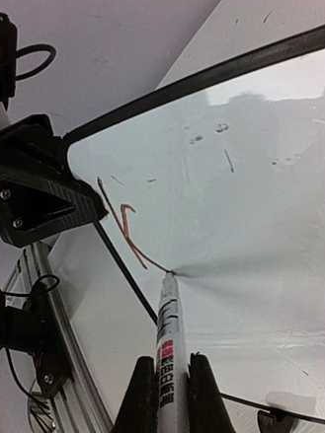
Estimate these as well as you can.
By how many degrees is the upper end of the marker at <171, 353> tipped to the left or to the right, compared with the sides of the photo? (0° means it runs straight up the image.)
1 degree left

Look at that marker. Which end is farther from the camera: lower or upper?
upper

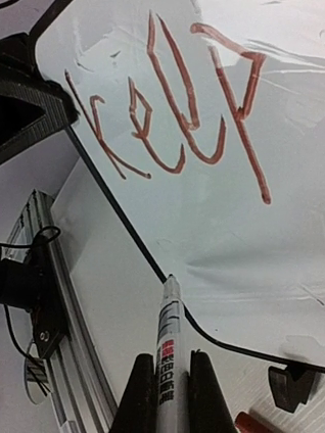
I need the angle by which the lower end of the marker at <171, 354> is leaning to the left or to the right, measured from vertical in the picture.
0 degrees

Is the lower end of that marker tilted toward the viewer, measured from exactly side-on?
yes

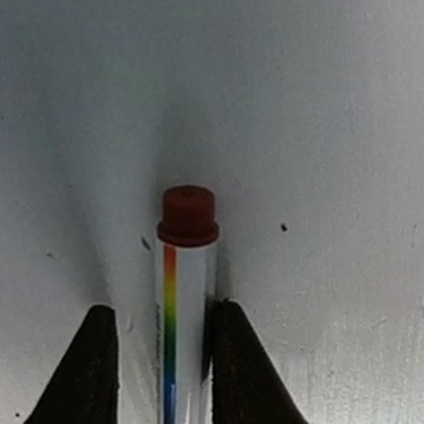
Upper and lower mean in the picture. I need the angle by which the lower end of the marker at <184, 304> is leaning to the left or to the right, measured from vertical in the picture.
0 degrees

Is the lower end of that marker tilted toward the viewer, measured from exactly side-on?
no

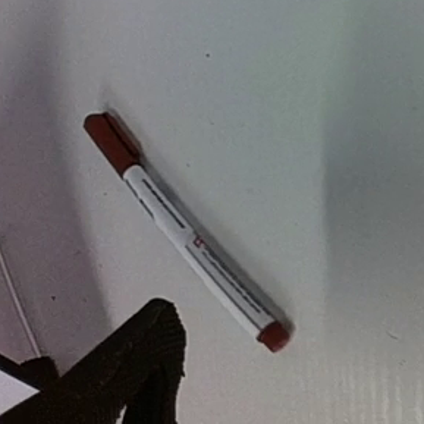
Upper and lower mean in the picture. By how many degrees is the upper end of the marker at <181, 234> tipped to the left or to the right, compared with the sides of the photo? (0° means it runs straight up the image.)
39 degrees left

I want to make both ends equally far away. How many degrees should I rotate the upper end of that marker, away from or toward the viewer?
turn it 31 degrees toward the viewer

